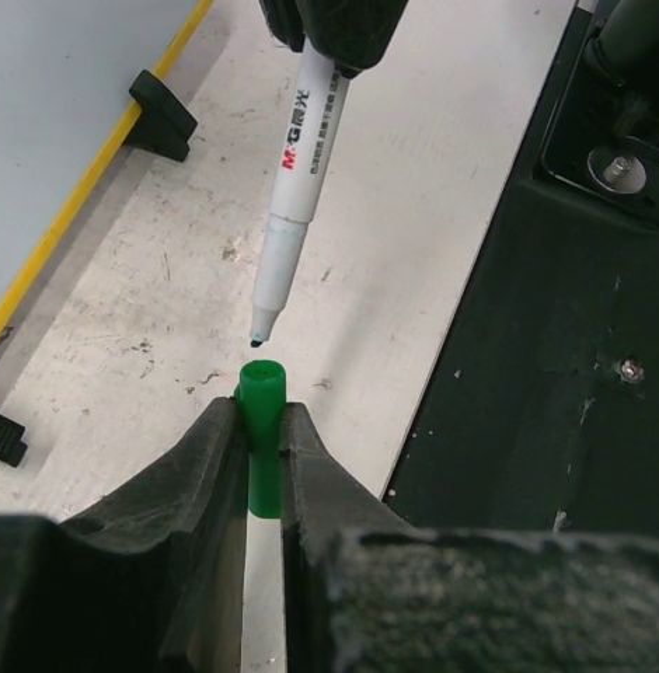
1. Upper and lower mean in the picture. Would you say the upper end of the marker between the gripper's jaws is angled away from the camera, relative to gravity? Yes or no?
yes
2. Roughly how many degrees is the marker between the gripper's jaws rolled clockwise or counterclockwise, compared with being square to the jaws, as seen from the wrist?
14° clockwise
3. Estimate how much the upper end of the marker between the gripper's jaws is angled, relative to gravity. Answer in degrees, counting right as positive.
2
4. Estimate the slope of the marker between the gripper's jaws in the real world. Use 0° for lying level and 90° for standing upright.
52°
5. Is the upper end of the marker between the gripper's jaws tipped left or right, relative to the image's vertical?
right
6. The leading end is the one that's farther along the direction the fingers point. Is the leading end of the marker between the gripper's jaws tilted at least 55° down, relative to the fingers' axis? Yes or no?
no
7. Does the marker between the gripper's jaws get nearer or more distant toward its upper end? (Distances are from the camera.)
nearer
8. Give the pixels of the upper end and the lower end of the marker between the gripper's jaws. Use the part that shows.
column 331, row 48 and column 258, row 348
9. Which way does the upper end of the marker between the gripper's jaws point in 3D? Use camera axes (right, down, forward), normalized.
x=0.26, y=-0.87, z=-0.42
